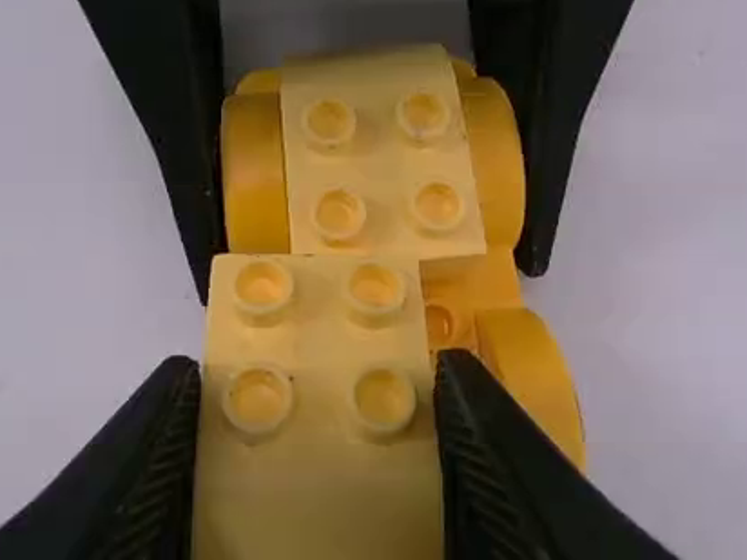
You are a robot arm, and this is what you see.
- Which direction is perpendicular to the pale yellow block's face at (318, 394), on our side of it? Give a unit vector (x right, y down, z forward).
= [0.09, -0.51, -0.86]
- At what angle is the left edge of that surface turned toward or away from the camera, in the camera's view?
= Toward by 2°
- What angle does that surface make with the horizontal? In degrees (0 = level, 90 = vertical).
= 18°
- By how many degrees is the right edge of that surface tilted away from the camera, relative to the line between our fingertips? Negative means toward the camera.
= 3
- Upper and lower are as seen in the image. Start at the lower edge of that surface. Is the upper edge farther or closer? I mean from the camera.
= Farther
